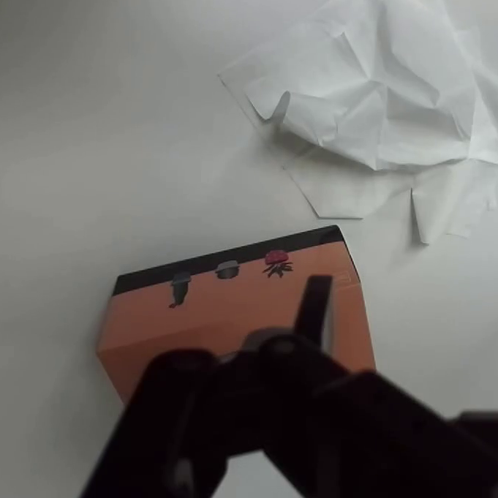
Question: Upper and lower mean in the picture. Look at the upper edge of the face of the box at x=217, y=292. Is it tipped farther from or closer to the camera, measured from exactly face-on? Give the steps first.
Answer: Normal (right, down, forward): [-0.25, -0.84, -0.49]
Result: farther

